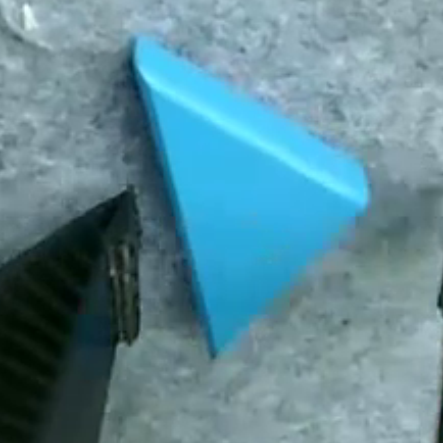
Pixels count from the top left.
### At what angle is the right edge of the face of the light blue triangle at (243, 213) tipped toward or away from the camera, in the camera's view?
4° away from the camera.

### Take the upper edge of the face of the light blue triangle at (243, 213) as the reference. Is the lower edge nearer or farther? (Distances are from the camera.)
Farther.

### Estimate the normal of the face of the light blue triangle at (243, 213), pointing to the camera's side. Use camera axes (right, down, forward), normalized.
[0.03, 0.62, -0.79]

